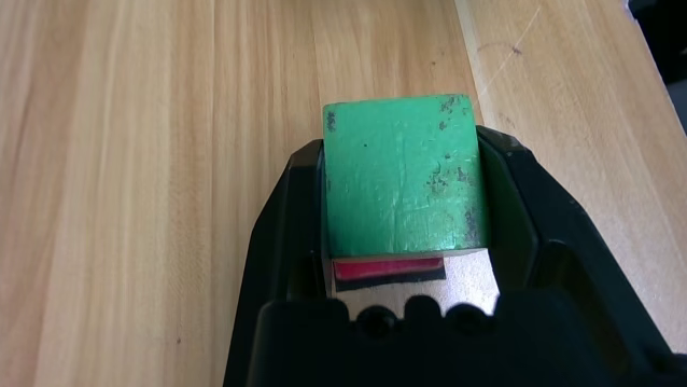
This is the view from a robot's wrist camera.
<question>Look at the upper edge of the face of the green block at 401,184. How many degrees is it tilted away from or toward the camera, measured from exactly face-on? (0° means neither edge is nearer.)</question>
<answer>Away by 10°</answer>
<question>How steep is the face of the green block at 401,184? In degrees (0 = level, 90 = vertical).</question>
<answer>5°</answer>
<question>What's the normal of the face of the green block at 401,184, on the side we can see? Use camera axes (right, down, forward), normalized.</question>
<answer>x=-0.08, y=-0.15, z=-0.99</answer>
